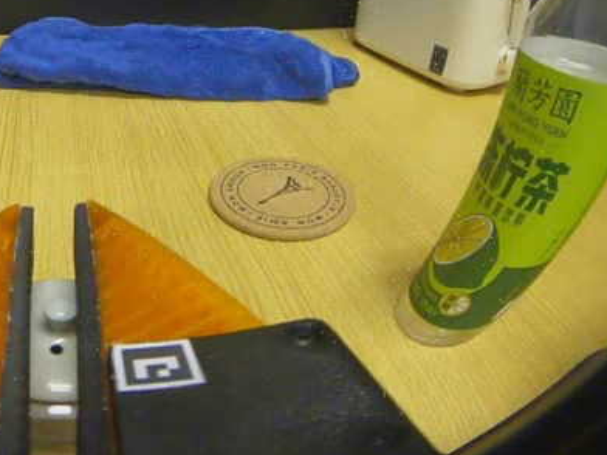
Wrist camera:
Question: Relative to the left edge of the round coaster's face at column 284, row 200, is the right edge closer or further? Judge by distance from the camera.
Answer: Further.

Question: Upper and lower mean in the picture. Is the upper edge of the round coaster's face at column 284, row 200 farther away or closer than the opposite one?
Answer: Farther away.

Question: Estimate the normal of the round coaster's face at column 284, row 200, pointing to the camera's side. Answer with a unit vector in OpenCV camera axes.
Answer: [0.20, -0.76, -0.62]

